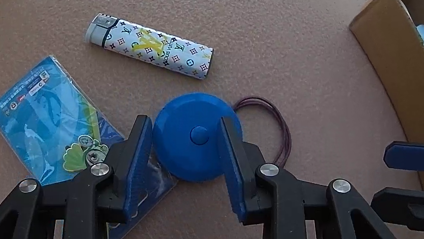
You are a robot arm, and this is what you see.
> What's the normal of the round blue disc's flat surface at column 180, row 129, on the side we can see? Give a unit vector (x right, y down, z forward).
[0.17, -0.16, -0.97]
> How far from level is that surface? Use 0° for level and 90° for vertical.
7 degrees
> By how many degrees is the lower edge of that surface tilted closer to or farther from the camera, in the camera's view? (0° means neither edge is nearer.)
Closer by 7 degrees
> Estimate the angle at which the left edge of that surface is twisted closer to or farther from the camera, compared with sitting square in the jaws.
Closer by 3 degrees
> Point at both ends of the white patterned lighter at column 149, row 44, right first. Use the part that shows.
column 210, row 65 and column 88, row 24
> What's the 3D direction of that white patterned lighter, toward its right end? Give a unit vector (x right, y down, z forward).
[0.94, 0.30, 0.18]
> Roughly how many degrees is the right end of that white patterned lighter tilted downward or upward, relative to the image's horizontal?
Down by 19 degrees
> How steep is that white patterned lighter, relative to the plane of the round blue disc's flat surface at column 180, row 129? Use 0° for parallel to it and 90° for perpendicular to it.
3 degrees
